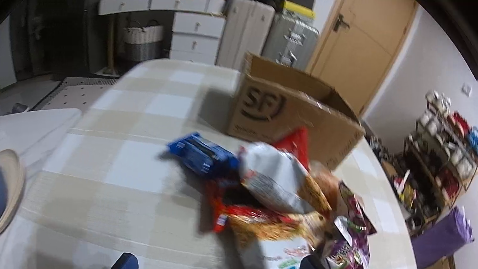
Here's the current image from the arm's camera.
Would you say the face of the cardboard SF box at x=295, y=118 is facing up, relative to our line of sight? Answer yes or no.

No.

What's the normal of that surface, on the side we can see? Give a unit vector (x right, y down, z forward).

(-0.10, 0.55, -0.83)

